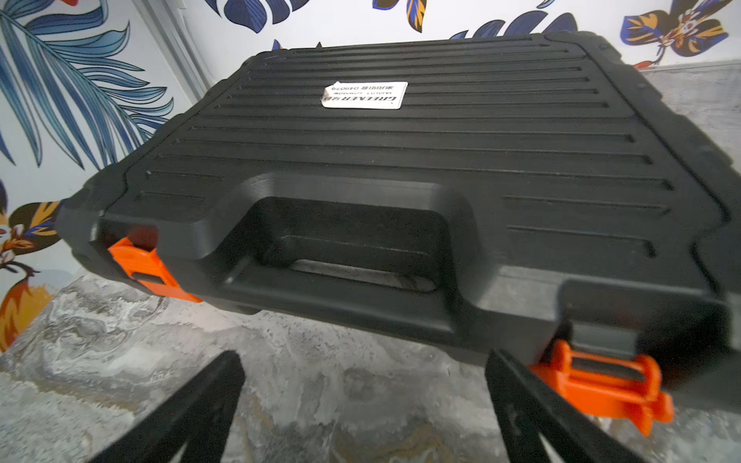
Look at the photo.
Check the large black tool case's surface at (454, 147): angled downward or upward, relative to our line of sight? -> Up.
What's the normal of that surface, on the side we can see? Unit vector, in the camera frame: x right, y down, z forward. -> (-0.11, -0.64, -0.76)
